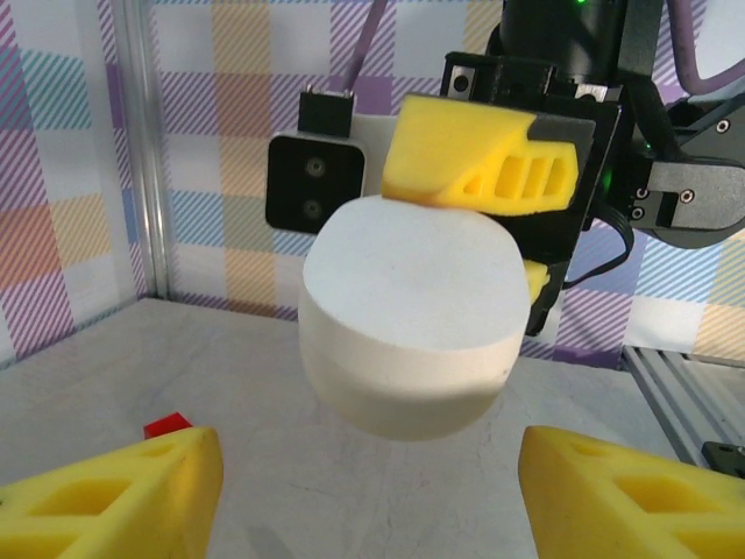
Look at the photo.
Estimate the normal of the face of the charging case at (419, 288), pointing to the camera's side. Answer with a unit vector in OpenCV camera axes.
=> [0.14, -0.77, -0.62]
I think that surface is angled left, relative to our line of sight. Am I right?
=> No.
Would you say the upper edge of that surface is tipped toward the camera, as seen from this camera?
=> No.
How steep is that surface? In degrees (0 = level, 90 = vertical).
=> 20 degrees.
